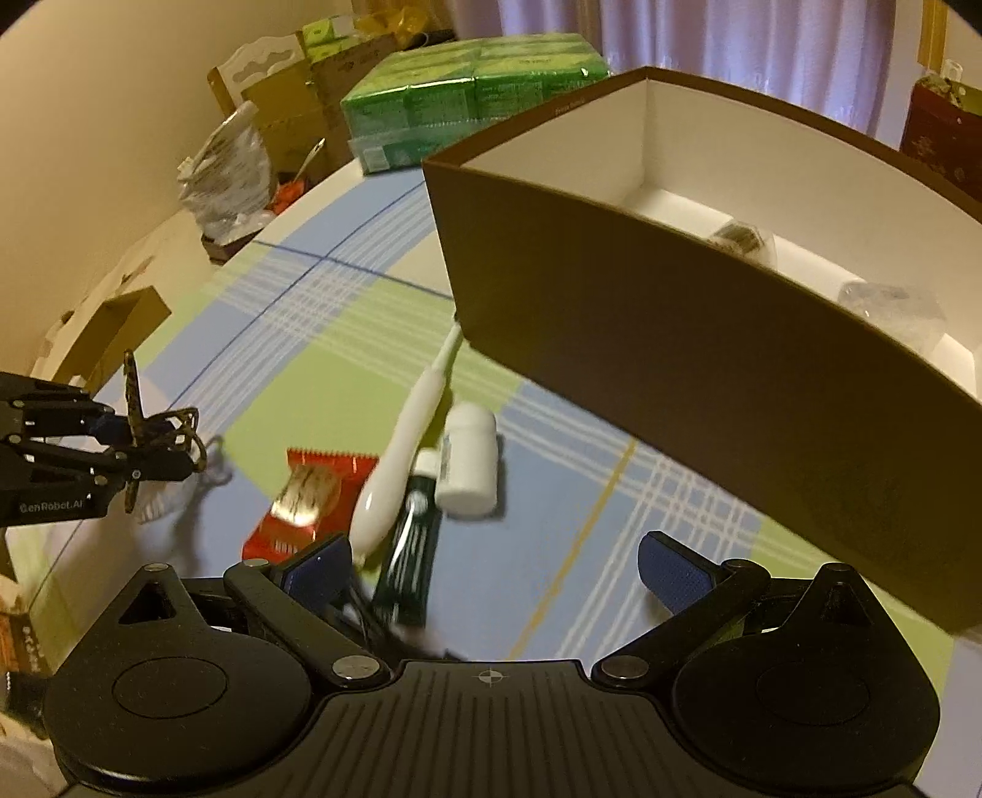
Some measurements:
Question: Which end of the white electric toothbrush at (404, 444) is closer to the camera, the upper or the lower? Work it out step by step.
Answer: Ends: lower (354, 565); upper (457, 324)
Axis, upper to lower (right, down, forward): (-0.23, 0.72, -0.66)
Result: The lower end.

